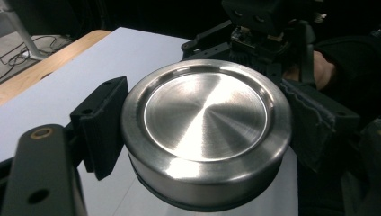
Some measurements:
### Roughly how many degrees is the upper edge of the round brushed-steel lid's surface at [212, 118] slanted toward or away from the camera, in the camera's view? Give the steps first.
Normal (right, down, forward): x=-0.04, y=-0.66, z=-0.75
Result: Away by 38°

